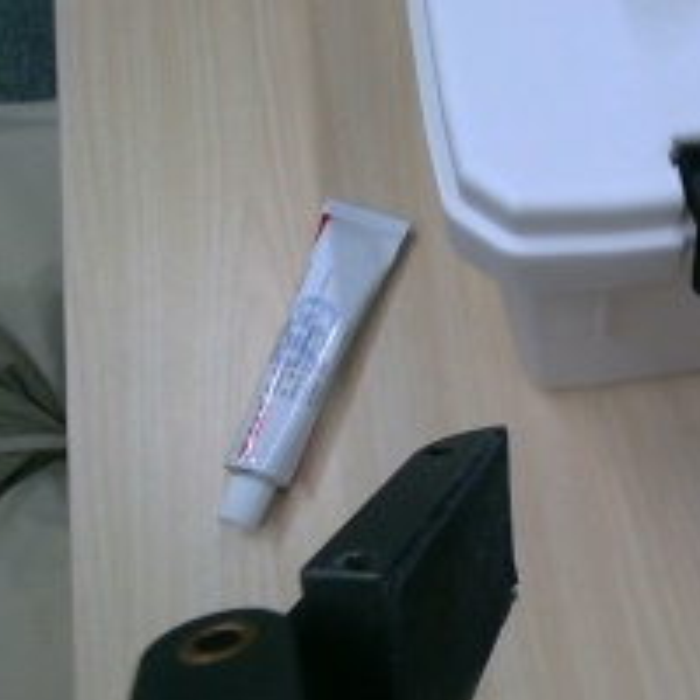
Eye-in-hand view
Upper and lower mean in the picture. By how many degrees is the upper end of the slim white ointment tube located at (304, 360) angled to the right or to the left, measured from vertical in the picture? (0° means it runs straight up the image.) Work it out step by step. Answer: Ends: upper (373, 207); lower (233, 522)
Result: 24° right
